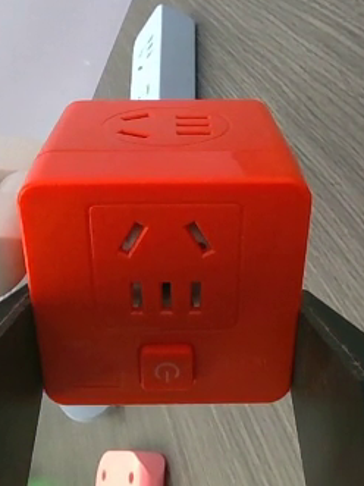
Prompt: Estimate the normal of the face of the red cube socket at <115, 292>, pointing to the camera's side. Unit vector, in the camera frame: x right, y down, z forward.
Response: x=0.03, y=0.46, z=-0.89

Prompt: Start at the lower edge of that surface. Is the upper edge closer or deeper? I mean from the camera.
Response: Closer.

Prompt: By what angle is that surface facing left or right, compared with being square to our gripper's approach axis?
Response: 2 degrees right.

